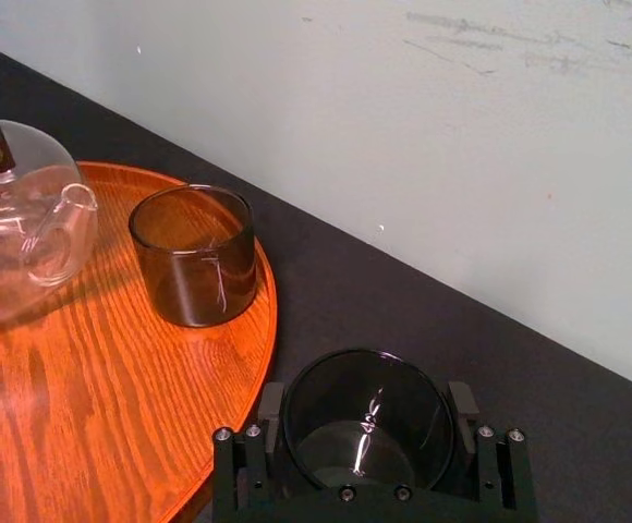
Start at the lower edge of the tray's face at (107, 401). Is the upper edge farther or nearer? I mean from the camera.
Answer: farther
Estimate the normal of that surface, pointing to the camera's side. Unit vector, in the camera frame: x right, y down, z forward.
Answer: [0.05, -0.77, -0.64]
